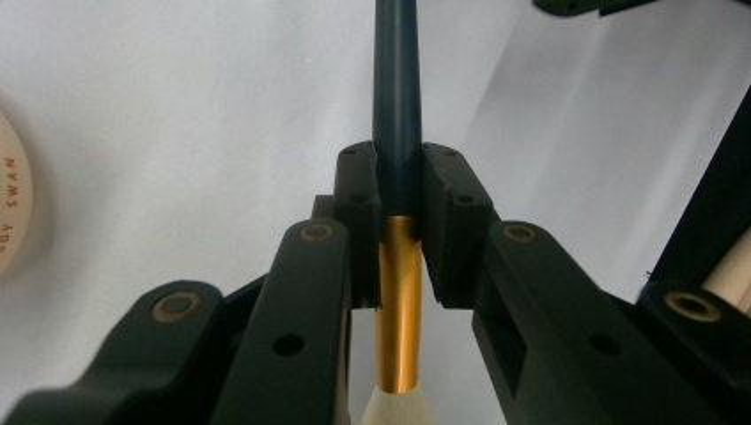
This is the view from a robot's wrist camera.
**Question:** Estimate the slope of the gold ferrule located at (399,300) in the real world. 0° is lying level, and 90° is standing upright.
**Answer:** 3°

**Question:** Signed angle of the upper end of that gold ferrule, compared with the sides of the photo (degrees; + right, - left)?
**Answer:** 0

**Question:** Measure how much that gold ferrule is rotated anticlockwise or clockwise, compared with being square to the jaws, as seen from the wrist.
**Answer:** 1° anticlockwise

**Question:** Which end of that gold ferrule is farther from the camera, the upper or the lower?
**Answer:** lower

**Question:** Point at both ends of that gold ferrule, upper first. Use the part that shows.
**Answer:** (399,216) and (399,392)

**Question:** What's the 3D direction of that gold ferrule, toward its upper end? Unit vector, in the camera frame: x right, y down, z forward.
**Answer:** (-0.01, -0.99, -0.15)

